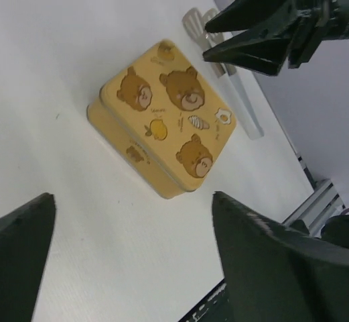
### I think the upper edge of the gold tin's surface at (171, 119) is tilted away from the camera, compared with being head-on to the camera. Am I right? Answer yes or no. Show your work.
Normal (right, down, forward): x=0.61, y=-0.32, z=-0.73
Result: Yes

